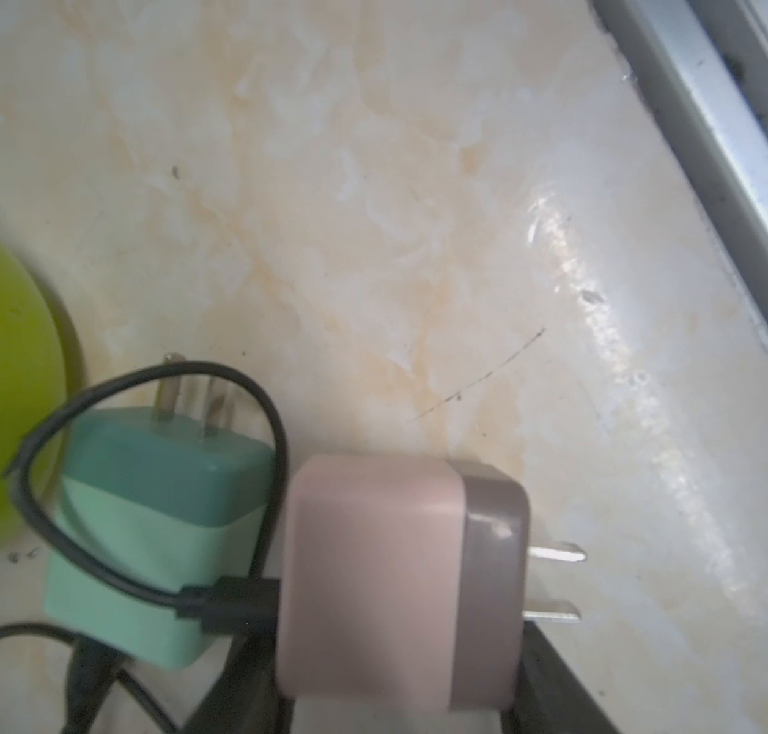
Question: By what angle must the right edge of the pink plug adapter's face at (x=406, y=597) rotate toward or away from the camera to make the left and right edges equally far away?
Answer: turn it toward the camera by 3 degrees

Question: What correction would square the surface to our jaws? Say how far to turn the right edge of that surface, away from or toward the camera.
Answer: turn it away from the camera by 1 degree

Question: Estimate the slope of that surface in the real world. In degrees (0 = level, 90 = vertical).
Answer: 7 degrees

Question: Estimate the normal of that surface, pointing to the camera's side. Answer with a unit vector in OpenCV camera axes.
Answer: x=-0.01, y=-0.05, z=-1.00

